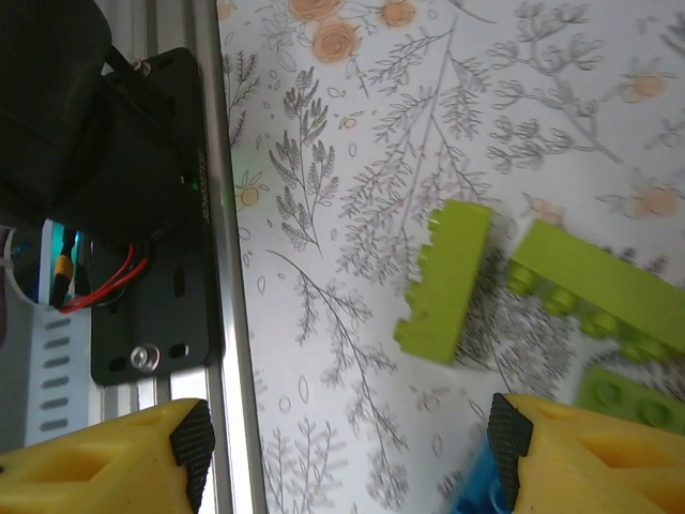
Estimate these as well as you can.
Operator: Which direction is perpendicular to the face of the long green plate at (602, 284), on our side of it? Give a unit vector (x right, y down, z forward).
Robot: [-0.25, -0.28, -0.93]
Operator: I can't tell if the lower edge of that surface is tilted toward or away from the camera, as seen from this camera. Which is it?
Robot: Toward.
